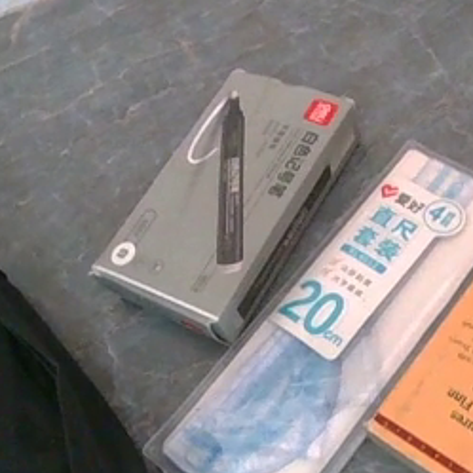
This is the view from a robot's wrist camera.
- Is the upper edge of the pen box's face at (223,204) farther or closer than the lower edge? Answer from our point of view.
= Farther
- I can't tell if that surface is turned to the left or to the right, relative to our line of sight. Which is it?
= Left
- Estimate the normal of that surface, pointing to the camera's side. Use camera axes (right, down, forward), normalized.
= x=-0.34, y=-0.51, z=-0.79
